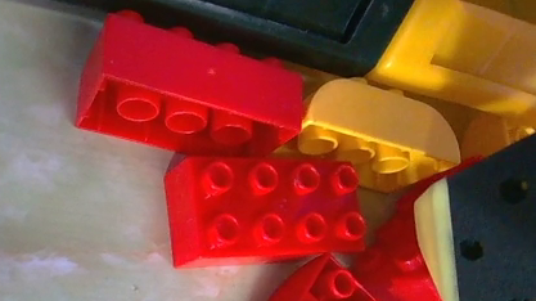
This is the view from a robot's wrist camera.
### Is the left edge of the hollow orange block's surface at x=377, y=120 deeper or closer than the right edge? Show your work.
Normal (right, down, forward): (0.55, -0.35, -0.76)
Result: closer

